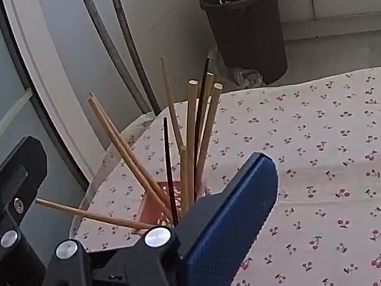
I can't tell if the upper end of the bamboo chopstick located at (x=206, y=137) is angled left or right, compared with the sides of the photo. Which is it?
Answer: Right.
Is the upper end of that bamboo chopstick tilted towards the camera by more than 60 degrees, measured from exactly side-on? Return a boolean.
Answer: False
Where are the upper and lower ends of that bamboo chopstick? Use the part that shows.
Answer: (x=219, y=82) and (x=196, y=192)
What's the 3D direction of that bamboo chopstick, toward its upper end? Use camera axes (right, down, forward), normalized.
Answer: (0.17, -0.77, -0.62)
